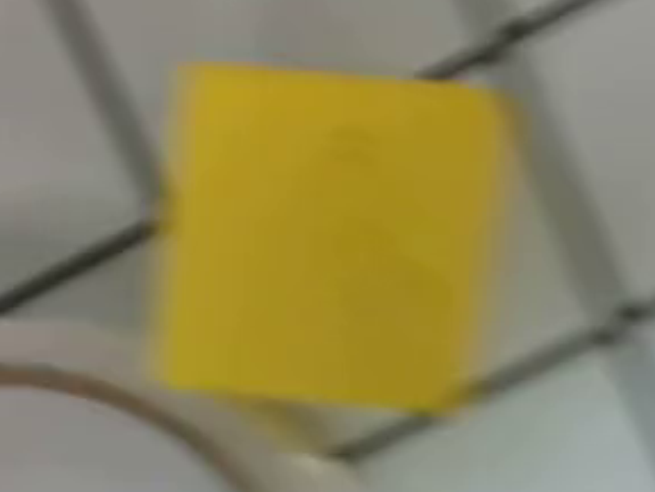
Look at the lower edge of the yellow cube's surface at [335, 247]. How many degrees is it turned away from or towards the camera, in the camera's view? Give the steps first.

Normal (right, down, forward): x=-0.17, y=-0.01, z=-0.99
Result: 0°

